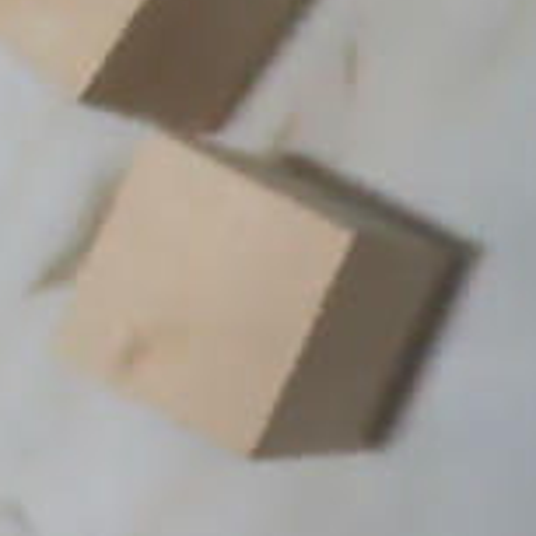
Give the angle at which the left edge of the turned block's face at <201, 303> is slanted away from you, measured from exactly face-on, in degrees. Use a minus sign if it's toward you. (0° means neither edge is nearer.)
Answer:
29
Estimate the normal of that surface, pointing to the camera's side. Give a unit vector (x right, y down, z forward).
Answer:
[-0.46, -0.07, -0.89]
